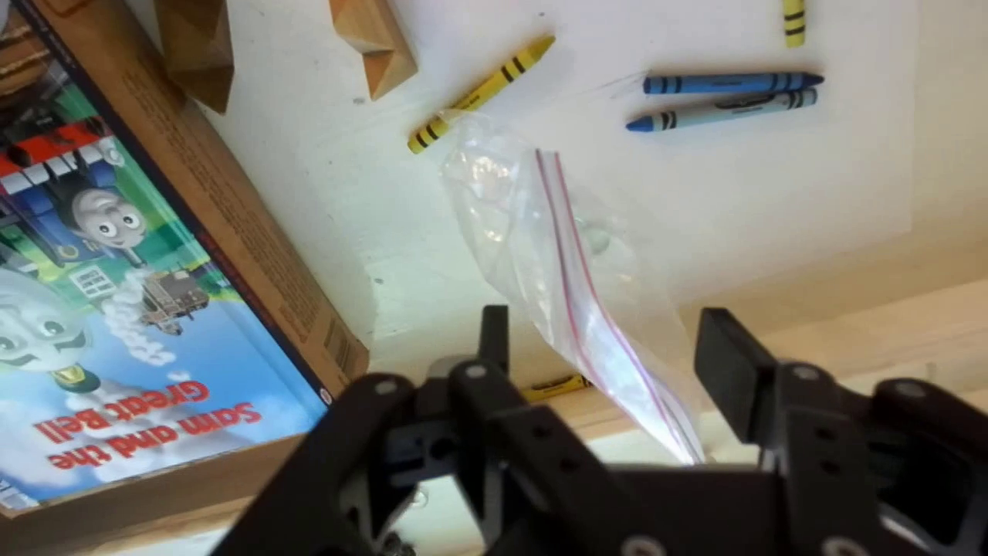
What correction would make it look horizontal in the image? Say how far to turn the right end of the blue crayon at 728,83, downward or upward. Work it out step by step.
Ends: right 823,81; left 643,86
Result: turn it 2° downward
